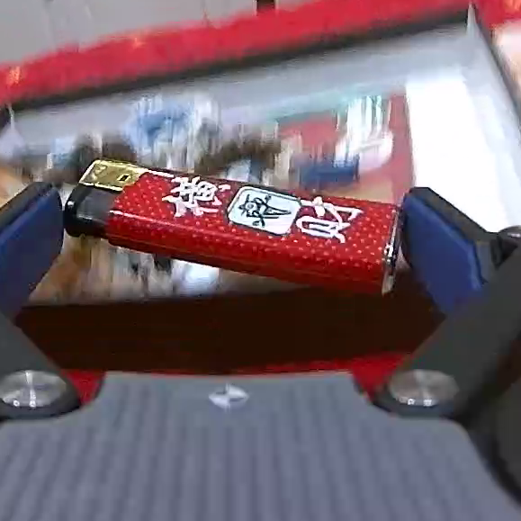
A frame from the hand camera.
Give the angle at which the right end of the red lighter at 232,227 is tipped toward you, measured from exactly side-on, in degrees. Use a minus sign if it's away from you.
7
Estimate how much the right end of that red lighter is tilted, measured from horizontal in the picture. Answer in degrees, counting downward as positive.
11
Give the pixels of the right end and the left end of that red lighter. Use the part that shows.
397,255 and 69,192
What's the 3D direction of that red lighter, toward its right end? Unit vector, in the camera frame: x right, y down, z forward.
(0.98, 0.19, -0.07)
